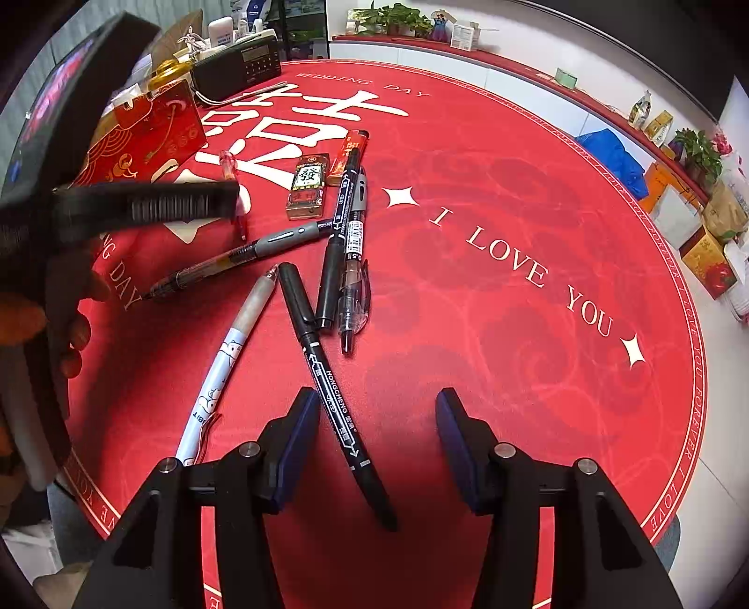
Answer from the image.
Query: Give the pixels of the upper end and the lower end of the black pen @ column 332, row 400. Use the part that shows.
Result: column 283, row 262 and column 392, row 531
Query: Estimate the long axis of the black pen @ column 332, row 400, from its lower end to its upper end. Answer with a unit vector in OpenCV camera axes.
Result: (-0.40, -0.82, 0.41)
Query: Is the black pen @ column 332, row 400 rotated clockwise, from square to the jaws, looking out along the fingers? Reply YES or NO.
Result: NO
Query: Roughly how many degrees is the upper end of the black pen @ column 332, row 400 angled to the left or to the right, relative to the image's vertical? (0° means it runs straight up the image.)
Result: 22° to the left
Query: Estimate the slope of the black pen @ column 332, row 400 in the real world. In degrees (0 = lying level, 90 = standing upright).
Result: 3°
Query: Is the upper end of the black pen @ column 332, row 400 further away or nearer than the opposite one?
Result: further away
